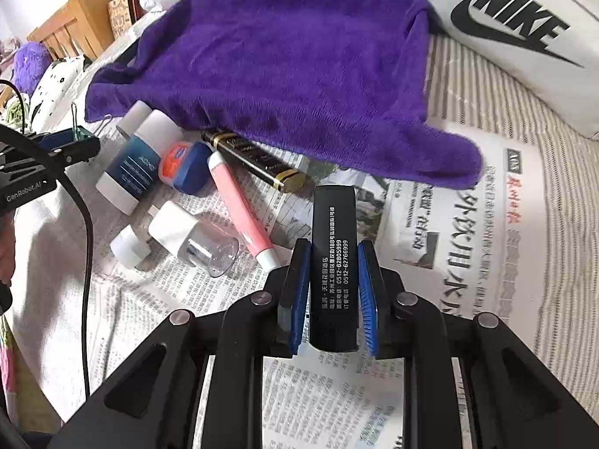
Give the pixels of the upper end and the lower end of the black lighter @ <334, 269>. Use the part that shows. <334, 184> and <334, 352>
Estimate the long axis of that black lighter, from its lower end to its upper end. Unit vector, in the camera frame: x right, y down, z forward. x=0.07, y=-0.90, z=0.44
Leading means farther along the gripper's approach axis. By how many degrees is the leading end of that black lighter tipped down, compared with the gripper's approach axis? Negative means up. -39
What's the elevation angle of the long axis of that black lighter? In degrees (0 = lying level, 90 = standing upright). 5°
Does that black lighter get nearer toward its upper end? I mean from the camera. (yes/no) no
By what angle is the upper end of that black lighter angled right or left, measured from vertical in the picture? 0°
